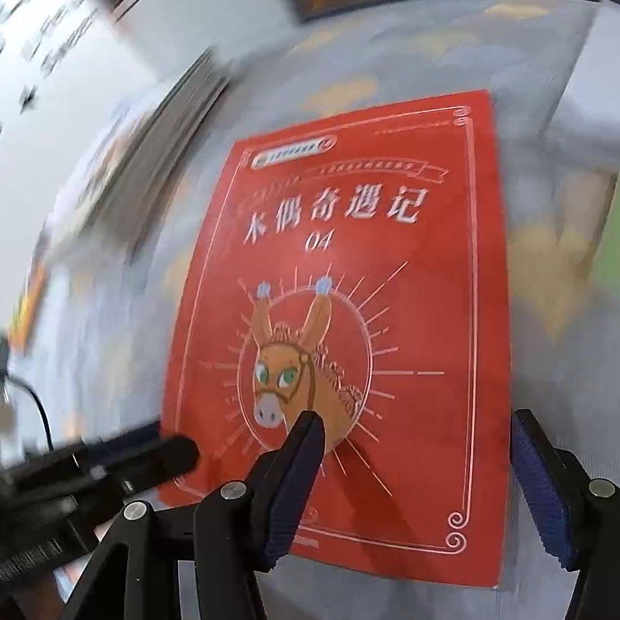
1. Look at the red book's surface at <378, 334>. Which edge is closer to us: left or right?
right
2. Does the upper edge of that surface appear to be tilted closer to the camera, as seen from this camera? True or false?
false
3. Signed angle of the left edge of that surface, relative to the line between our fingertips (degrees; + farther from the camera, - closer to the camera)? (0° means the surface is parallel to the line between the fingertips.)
15
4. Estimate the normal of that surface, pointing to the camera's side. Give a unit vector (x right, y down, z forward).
[-0.49, -0.32, -0.81]
